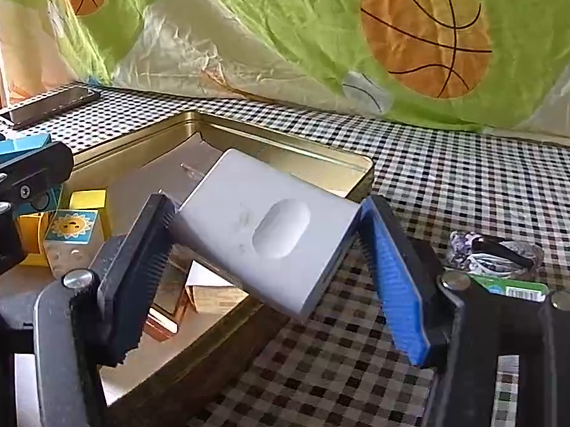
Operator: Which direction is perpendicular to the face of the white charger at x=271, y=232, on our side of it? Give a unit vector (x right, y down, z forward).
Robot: x=-0.07, y=-0.34, z=-0.94
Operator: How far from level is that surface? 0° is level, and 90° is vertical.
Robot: 35°
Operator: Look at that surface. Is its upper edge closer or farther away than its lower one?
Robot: Farther away
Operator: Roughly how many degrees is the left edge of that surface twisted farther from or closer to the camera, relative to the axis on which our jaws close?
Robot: Farther from the camera by 7°
